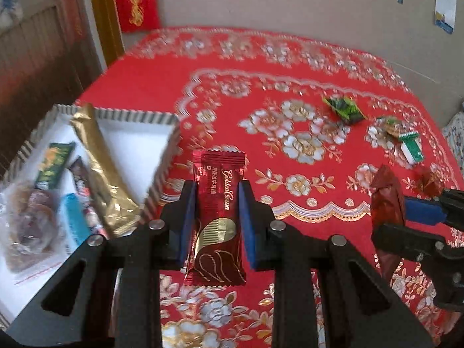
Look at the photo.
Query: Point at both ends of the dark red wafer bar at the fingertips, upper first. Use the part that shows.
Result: (220, 151) and (213, 286)
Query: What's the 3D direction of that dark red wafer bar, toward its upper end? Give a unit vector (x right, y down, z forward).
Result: [0.02, -0.92, 0.38]
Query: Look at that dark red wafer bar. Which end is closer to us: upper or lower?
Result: Lower.
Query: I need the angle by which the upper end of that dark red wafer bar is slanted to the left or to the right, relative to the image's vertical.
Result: 3° right.
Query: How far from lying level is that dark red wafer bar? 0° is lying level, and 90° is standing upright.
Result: 10°.
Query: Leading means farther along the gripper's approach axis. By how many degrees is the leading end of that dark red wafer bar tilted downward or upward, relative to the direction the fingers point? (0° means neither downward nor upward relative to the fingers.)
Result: 42° up.
